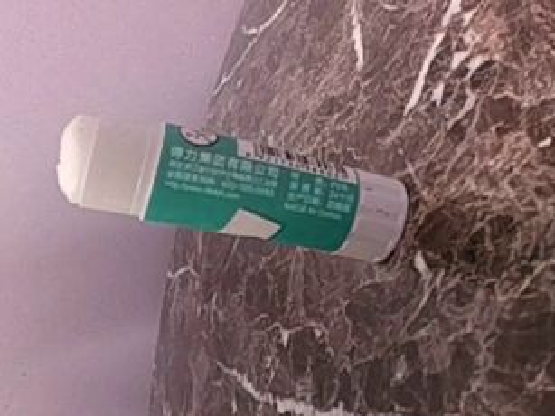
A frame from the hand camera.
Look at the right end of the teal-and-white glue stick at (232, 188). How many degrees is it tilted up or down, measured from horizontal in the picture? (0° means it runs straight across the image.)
Down by 11 deg

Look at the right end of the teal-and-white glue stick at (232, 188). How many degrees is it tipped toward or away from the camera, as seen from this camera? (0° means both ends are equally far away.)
Away by 12 deg

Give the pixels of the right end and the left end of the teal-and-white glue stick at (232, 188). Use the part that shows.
(403, 226) and (57, 159)

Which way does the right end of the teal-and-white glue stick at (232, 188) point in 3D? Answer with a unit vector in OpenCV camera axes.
x=0.94, y=0.21, z=0.26

